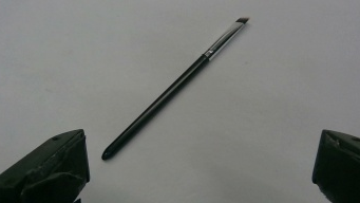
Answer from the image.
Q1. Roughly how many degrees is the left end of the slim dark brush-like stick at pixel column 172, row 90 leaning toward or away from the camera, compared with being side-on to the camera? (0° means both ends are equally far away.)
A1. 17° toward the camera

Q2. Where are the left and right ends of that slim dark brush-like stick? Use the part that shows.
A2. column 103, row 159 and column 247, row 17

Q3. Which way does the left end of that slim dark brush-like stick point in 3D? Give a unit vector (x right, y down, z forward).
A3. x=-0.69, y=0.69, z=-0.24

